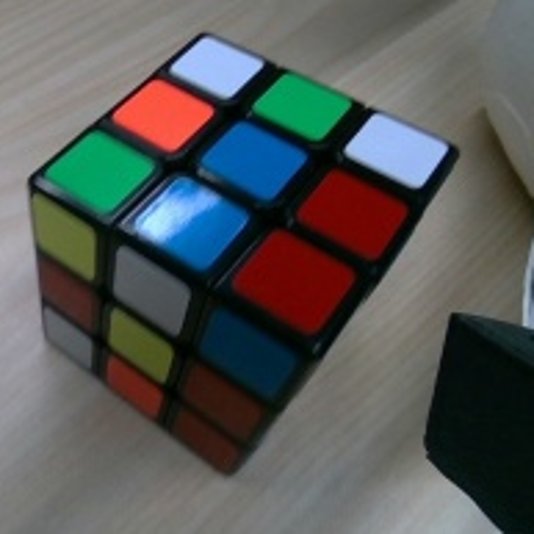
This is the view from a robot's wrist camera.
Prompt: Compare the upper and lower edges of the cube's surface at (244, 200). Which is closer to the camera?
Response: The lower edge

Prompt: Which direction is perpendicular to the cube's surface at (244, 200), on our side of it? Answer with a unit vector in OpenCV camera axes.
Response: [0.23, -0.57, -0.79]

